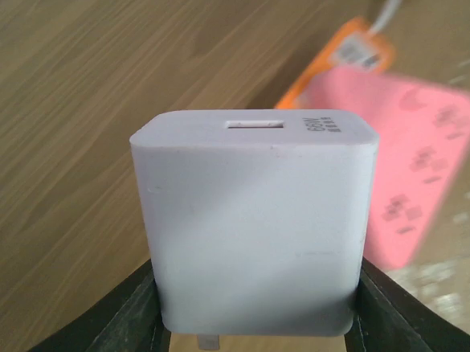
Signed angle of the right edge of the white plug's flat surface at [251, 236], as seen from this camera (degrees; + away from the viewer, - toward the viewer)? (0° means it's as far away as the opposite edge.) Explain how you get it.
Normal (right, down, forward): (-0.10, 0.38, -0.92)
Result: -3

